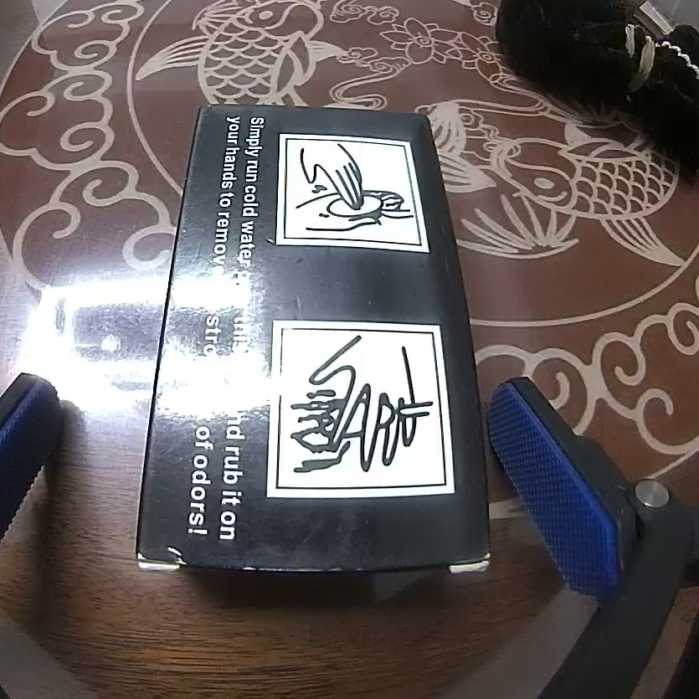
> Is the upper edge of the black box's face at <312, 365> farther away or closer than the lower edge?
Farther away.
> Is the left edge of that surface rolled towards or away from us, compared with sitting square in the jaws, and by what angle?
Away by 1°.
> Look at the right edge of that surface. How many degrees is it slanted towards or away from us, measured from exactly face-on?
Away by 4°.
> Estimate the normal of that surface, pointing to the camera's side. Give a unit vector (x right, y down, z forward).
(0.13, -0.41, -0.90)
